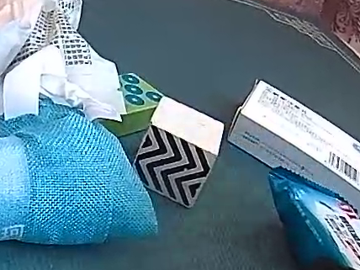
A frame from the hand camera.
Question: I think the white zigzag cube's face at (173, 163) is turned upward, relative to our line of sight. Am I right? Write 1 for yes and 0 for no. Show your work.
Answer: Normal (right, down, forward): [-0.18, 0.43, -0.88]
Result: 0

